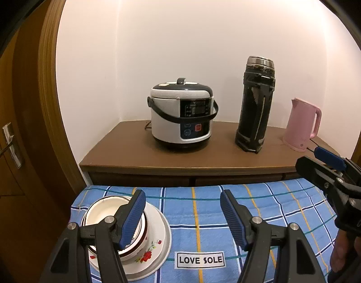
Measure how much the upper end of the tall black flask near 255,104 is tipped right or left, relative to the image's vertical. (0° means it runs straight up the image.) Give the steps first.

Ends: upper 259,56; lower 246,151
Result: right by 8°

